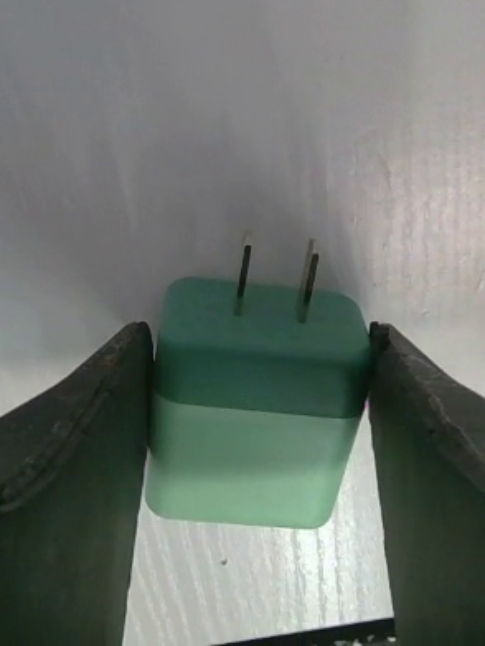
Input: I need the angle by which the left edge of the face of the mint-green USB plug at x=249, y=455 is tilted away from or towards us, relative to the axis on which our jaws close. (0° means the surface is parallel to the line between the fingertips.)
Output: 3° towards
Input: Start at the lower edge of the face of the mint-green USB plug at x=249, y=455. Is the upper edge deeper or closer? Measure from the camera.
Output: closer
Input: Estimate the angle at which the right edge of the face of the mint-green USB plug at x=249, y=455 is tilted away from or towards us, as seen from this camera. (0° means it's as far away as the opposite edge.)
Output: 2° away
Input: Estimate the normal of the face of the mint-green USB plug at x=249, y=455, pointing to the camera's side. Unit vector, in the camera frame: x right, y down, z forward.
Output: (0.02, 0.55, -0.83)
